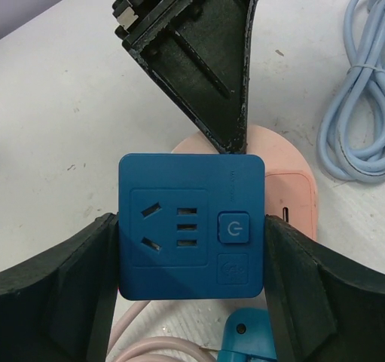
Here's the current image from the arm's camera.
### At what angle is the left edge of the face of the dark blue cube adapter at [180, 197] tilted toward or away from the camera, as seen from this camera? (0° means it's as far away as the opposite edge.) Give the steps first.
Normal (right, down, forward): [0.05, -0.05, -1.00]
Result: Toward by 1 degree.

